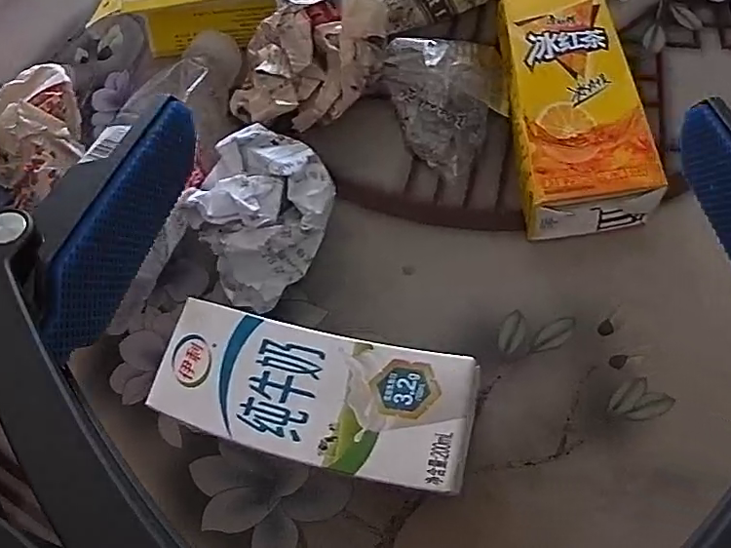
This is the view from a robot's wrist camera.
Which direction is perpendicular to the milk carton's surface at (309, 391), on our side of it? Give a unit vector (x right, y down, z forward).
x=-0.17, y=-0.41, z=-0.90

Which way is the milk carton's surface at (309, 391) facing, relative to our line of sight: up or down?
up

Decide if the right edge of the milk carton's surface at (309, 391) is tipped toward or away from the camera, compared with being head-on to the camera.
toward

